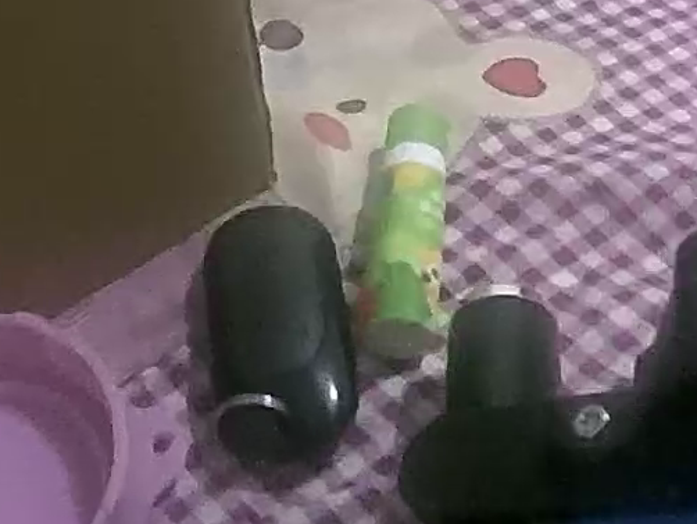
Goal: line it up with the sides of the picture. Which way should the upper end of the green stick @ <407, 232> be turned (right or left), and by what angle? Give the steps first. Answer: Ends: upper <419, 104>; lower <396, 361>
Result: turn it 5° left
